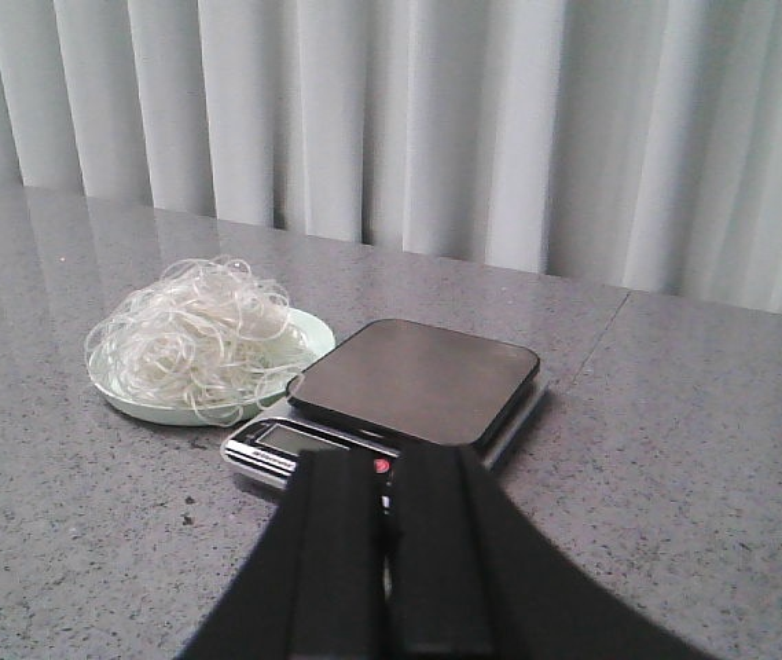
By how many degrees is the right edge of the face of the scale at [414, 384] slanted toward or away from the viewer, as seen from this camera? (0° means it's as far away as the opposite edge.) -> 3 deg away from the viewer
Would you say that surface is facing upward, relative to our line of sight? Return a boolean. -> True
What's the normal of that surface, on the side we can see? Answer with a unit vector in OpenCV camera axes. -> (0.01, -0.90, -0.43)
